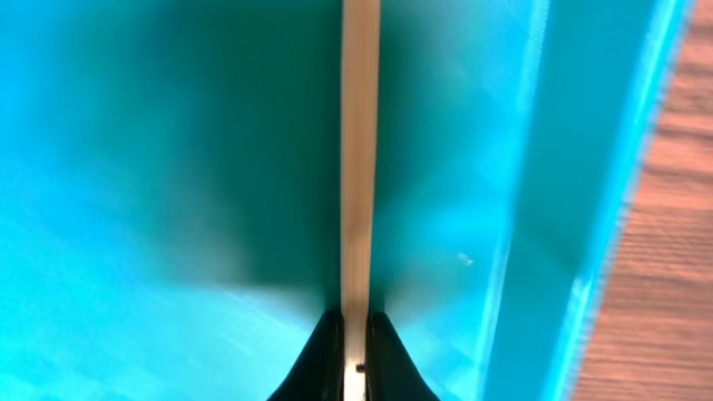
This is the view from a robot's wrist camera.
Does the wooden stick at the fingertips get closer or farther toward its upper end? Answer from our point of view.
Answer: Closer.
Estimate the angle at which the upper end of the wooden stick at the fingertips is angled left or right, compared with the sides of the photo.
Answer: 1° right.
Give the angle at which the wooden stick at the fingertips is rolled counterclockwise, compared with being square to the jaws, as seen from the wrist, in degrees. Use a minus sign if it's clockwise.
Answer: -1
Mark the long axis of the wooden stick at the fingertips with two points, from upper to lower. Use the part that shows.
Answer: (x=360, y=0) and (x=353, y=400)
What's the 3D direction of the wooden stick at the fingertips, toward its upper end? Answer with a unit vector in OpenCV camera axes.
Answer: x=0.02, y=-0.95, z=-0.32
